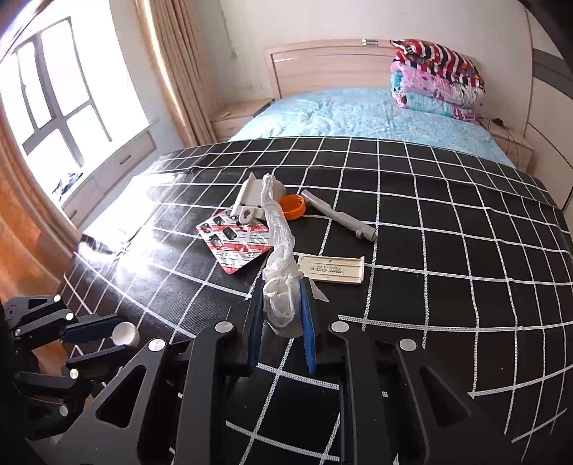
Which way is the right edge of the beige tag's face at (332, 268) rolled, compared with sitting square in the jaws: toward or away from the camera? Toward
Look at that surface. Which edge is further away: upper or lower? Upper
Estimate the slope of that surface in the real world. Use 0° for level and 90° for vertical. 1°
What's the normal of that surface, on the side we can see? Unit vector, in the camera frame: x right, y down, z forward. [-0.19, -0.67, -0.71]
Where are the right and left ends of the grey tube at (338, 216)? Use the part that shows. (376, 239) and (300, 193)
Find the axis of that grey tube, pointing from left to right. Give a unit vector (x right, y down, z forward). [0.63, 0.49, -0.60]
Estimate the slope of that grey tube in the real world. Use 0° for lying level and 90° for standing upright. 1°
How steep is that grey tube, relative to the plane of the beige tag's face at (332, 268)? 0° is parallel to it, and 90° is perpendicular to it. 1°
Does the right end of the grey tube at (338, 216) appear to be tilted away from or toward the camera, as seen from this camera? Toward
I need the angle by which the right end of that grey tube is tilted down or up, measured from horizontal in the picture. 31° down
